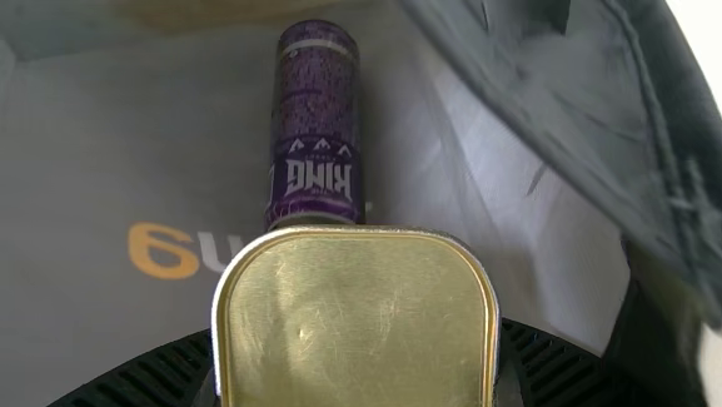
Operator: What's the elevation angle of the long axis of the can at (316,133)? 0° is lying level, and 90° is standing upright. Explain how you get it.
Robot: Ends: upper (318,20); lower (316,233)
Axis, lower to upper (right, down, forward): x=-0.03, y=-0.81, z=0.59
Up: x=-0.12, y=-0.57, z=-0.81
Result: 1°
